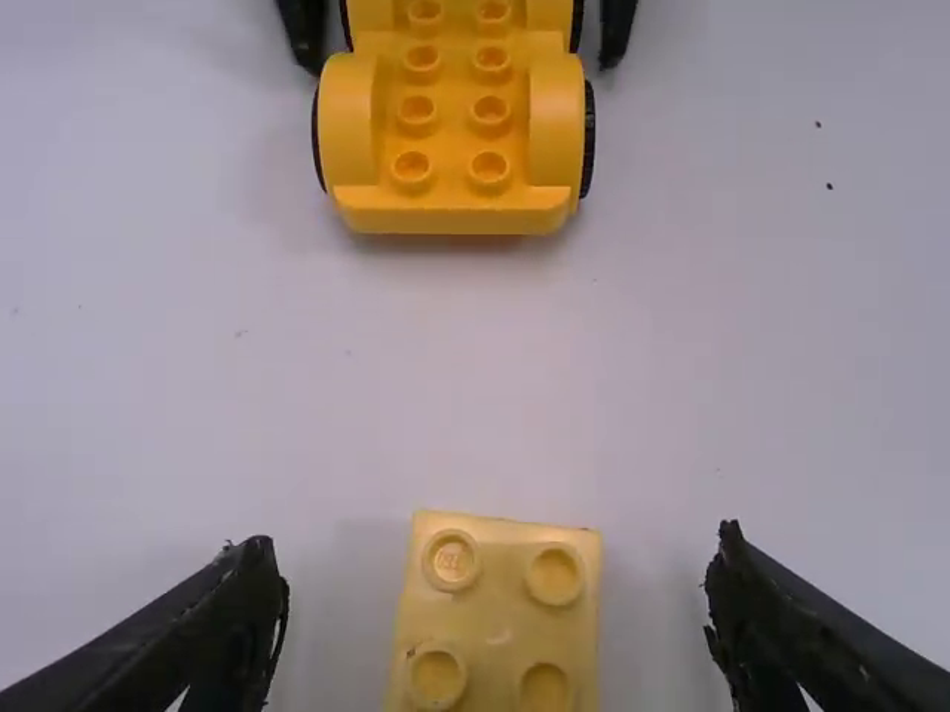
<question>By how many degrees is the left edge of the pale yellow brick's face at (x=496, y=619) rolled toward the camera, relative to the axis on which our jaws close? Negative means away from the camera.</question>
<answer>-1</answer>
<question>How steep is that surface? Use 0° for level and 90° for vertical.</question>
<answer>2 degrees.</answer>
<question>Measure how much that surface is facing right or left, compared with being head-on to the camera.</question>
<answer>1 degree left.</answer>
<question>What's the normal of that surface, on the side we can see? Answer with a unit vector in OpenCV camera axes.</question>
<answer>[-0.05, -0.41, -0.91]</answer>
